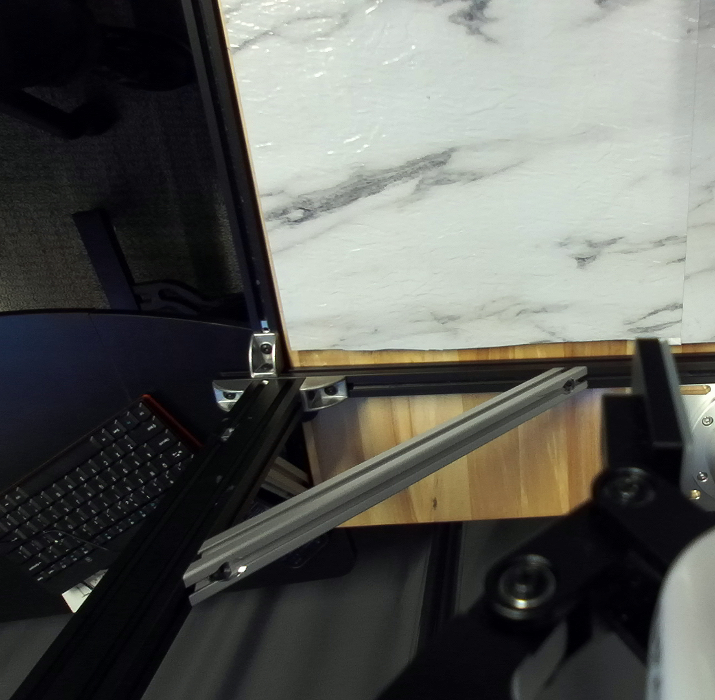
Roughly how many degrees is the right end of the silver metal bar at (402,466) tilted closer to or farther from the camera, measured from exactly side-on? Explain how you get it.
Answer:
Ends: right (586,369); left (181,582)
Axis, left to right (right, down, forward): (0.85, -0.34, 0.40)
Result: Farther from the camera by 25 deg.
